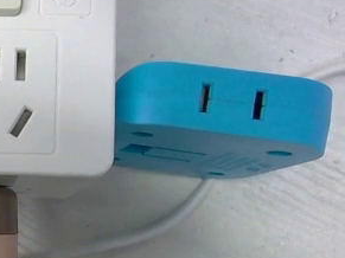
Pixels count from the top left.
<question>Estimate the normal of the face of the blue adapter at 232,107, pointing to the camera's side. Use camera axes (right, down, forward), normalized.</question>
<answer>[0.34, -0.15, -0.93]</answer>
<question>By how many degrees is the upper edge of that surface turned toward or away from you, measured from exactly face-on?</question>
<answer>away by 12°</answer>
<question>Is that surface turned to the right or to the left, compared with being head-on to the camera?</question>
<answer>right</answer>
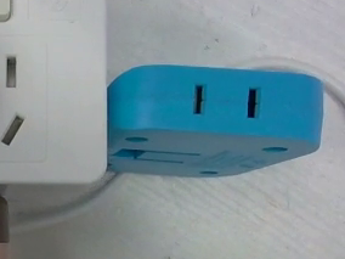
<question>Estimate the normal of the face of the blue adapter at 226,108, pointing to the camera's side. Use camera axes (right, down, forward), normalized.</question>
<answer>[0.25, -0.12, -0.96]</answer>
